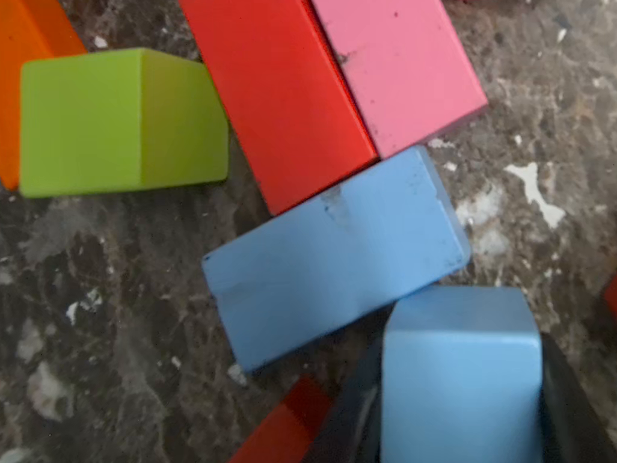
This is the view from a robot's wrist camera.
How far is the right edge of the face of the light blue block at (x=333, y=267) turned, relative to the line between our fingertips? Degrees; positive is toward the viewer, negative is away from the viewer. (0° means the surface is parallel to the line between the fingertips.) 6
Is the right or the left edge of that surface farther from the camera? The left edge
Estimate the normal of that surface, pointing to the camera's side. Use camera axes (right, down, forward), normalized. [-0.43, 0.15, -0.89]
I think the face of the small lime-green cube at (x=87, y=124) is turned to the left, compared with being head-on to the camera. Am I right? Yes
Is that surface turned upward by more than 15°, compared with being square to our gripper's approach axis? Yes
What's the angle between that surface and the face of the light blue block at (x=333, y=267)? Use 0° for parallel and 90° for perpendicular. 1°
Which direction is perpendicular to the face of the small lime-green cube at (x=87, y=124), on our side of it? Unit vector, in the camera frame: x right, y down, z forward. [-0.42, 0.16, -0.89]
